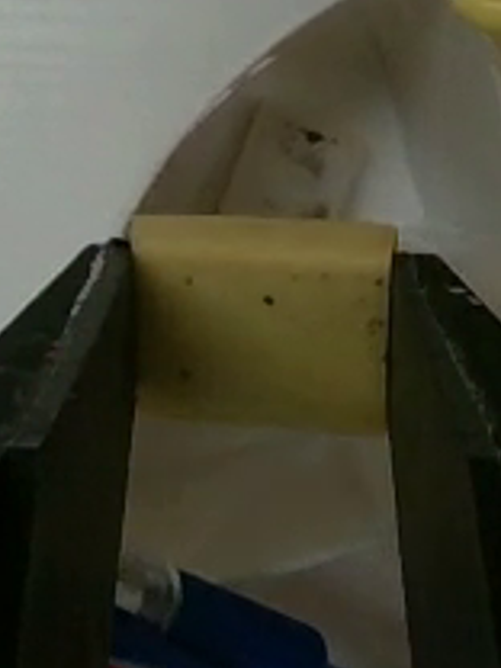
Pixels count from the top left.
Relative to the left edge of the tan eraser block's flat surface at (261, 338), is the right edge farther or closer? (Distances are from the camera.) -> Closer.
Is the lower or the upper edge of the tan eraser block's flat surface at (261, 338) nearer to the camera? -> Upper.
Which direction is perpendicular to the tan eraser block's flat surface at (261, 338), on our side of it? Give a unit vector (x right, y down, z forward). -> [-0.15, 0.44, -0.89]
